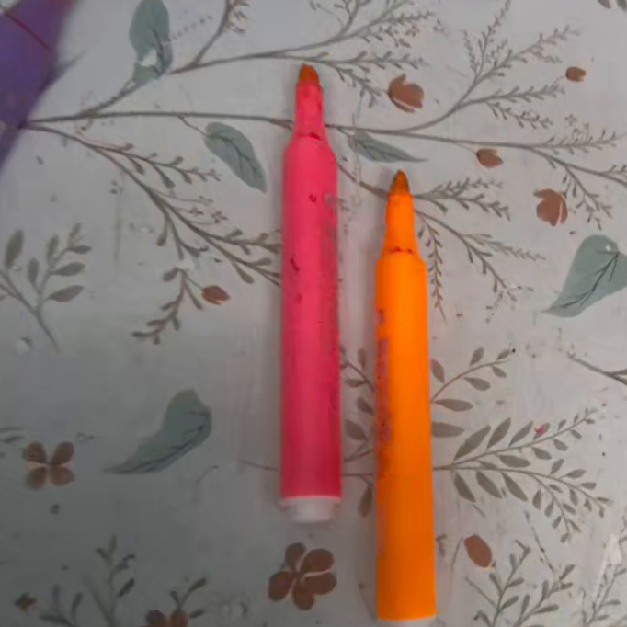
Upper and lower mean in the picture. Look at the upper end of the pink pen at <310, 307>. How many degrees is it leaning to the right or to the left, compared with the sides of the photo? 0 degrees.
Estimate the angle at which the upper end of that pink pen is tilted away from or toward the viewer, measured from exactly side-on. Away from the viewer by 22 degrees.
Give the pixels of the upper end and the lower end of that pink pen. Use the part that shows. <310, 66> and <310, 523>
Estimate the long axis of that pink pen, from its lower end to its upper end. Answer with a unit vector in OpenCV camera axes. [0.02, -0.94, 0.33]
